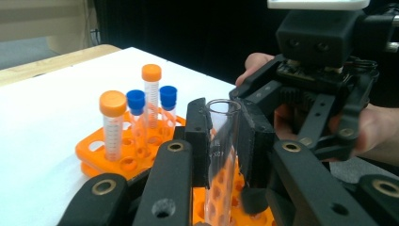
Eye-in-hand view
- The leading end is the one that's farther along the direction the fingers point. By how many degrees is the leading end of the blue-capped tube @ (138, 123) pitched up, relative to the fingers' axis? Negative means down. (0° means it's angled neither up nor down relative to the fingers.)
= -55
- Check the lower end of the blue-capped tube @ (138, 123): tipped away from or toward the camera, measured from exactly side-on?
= away
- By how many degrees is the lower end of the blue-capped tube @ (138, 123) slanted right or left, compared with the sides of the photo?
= right by 6°
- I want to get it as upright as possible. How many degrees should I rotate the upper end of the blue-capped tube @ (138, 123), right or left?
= turn it right by 4°
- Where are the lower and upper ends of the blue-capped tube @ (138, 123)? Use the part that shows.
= (141, 157) and (134, 89)
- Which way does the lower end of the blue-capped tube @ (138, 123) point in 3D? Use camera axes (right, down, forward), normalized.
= [-0.18, 0.59, 0.79]
